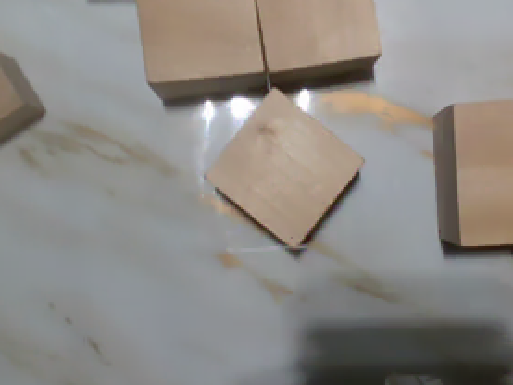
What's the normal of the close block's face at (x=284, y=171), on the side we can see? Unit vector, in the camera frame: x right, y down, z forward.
(-0.09, 0.08, -0.99)
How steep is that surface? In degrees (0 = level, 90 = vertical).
4 deg
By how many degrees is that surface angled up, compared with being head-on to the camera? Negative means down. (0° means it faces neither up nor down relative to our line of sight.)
-3
